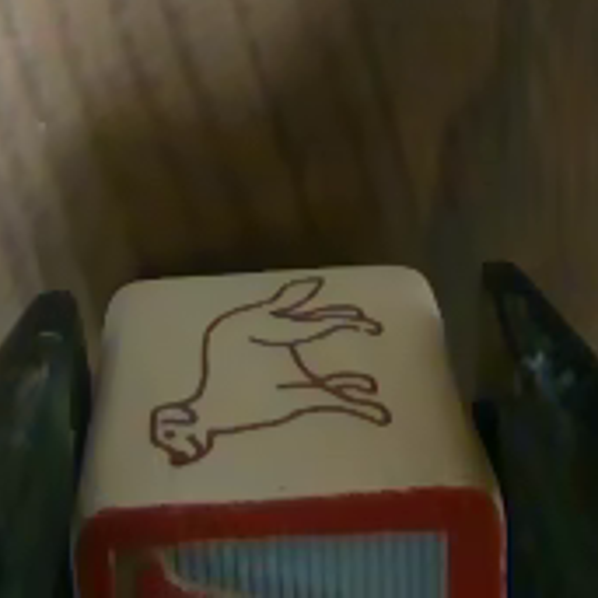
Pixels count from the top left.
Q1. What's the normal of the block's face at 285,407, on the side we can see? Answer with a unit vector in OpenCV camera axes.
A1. [-0.05, -0.78, -0.62]

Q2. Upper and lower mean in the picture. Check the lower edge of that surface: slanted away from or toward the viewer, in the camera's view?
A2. Toward the viewer.

